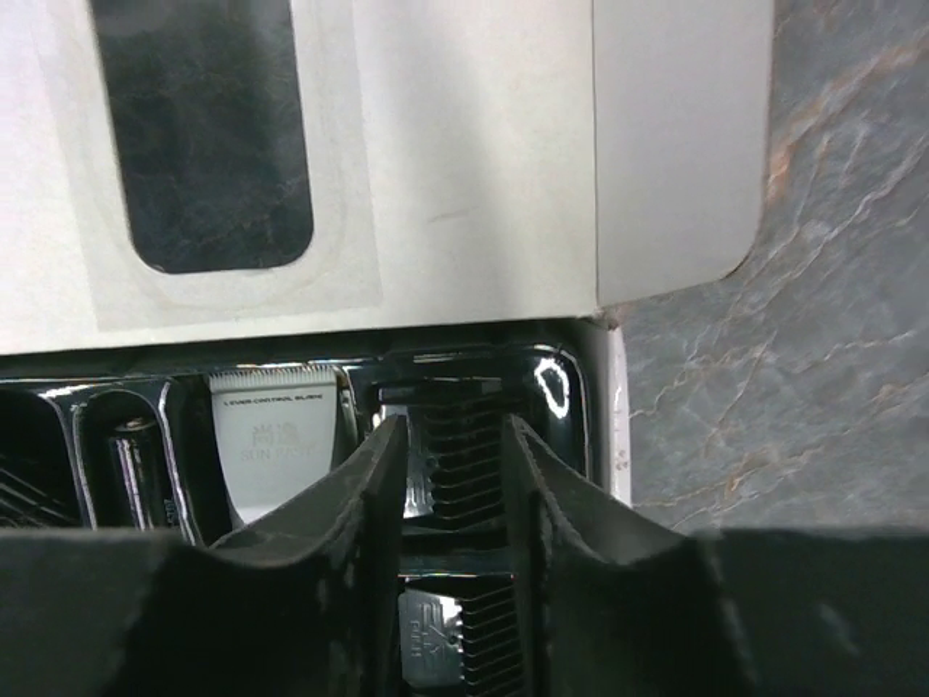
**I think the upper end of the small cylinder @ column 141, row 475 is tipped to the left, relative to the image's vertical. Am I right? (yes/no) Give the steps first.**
Ends: upper column 131, row 419; lower column 151, row 533
Result: yes

